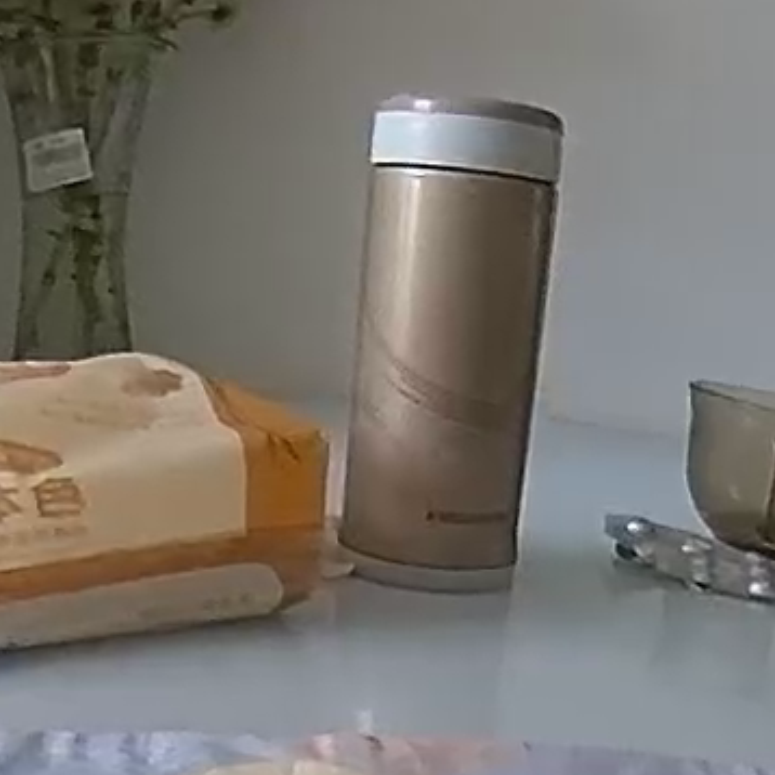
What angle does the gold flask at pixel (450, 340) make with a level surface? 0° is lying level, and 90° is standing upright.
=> 88°
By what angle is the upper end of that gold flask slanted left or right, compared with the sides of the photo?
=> right by 6°
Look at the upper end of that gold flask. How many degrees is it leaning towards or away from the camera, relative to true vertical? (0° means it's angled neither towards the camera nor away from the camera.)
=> away from the camera by 2°
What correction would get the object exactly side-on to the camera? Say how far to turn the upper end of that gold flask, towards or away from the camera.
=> turn it away from the camera by 3°
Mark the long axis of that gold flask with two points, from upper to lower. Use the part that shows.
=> (475, 97) and (422, 588)
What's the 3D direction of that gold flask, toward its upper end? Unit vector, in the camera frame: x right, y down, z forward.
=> (0.10, -0.99, -0.09)
